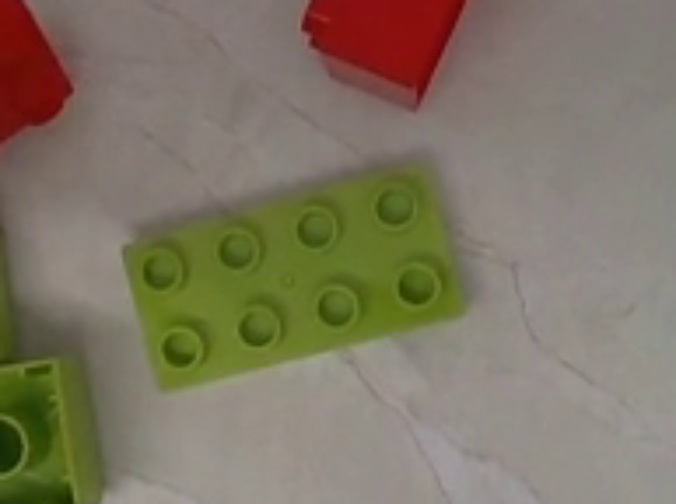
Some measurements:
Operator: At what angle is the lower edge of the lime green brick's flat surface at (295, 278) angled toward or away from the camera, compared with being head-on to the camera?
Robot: 2 degrees toward
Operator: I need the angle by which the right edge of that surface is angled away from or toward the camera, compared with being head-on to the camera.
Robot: 6 degrees toward
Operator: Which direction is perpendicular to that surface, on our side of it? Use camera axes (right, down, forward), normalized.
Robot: [-0.08, -0.06, -1.00]
